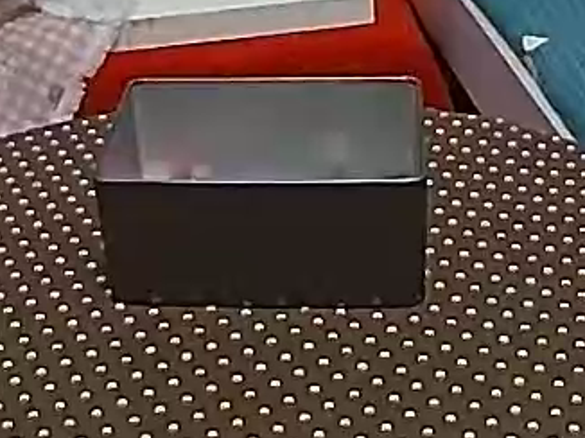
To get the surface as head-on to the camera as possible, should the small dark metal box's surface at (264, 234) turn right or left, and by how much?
Turn it right by 6 degrees
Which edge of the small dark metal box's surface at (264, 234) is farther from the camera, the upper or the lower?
Lower
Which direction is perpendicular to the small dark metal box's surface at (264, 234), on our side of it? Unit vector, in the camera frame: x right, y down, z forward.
x=-0.06, y=0.57, z=-0.82
